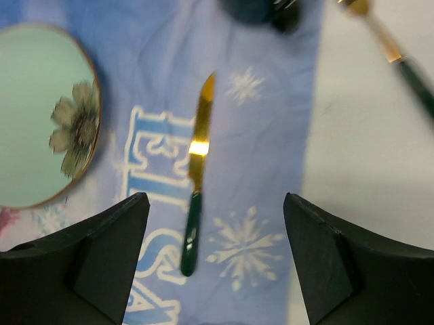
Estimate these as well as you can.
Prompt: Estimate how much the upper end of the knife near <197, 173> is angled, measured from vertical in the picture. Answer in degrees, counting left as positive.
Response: -5

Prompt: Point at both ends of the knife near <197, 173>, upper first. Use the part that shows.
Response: <207, 72> and <188, 276>

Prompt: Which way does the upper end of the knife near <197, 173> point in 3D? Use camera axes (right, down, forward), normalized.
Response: x=0.09, y=-1.00, z=0.02

